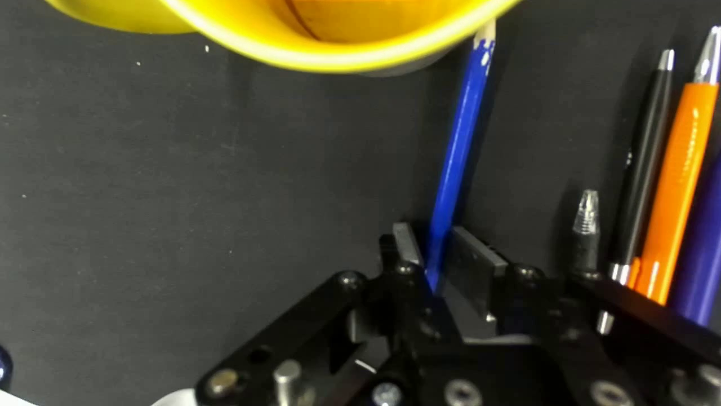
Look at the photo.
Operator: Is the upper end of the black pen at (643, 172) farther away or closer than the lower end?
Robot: Closer
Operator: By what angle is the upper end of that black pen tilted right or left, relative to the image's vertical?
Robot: 12 degrees right
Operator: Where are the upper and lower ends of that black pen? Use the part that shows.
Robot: (669, 49) and (619, 283)
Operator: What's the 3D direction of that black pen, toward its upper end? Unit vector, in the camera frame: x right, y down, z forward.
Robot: (0.02, -0.97, -0.26)
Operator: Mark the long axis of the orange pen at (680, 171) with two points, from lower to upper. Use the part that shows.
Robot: (647, 300) and (717, 26)
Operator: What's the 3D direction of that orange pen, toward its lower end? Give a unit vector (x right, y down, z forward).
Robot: (-0.05, 0.97, 0.25)
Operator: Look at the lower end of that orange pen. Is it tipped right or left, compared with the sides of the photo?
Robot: Left
